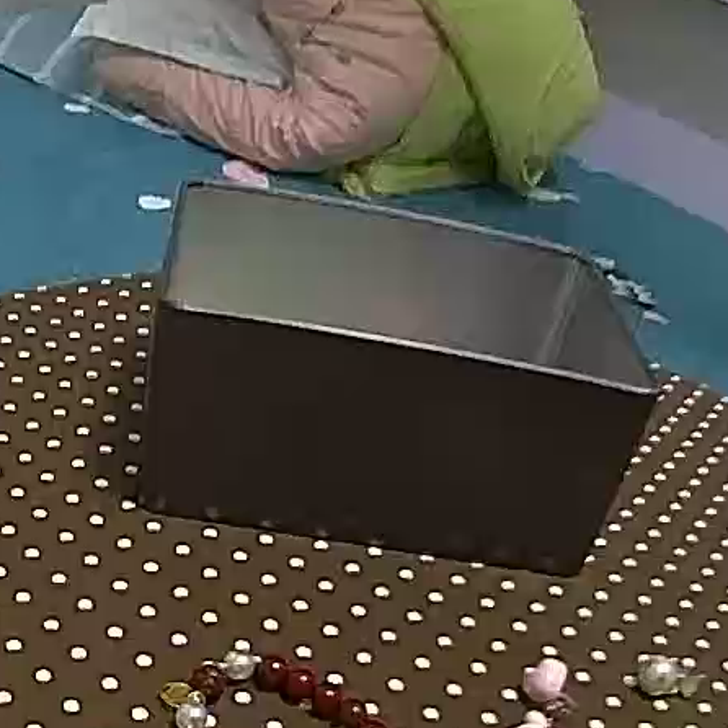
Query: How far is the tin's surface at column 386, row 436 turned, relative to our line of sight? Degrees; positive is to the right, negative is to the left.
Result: 6
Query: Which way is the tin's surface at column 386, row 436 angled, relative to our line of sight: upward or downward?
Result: Down
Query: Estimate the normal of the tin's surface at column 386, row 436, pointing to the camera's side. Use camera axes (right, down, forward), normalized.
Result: x=0.07, y=0.51, z=-0.86
